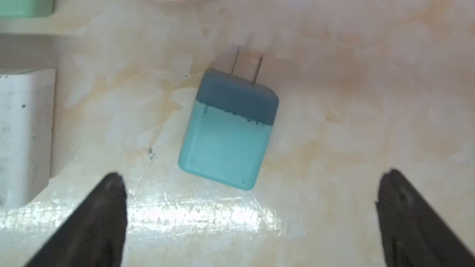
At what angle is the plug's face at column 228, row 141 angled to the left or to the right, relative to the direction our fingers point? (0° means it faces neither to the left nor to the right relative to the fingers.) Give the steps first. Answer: Normal (right, down, forward): x=0.06, y=0.31, z=-0.95
Fingers: x=0.02, y=-0.73, z=0.68
Result: right by 6°
